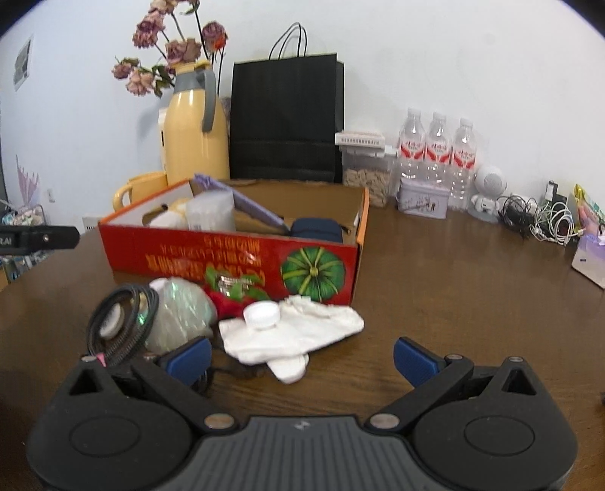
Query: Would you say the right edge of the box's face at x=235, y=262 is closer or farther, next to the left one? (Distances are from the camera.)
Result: Closer.
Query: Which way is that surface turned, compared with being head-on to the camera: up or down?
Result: Down.
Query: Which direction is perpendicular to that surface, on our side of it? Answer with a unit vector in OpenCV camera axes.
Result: x=-0.23, y=0.45, z=-0.86
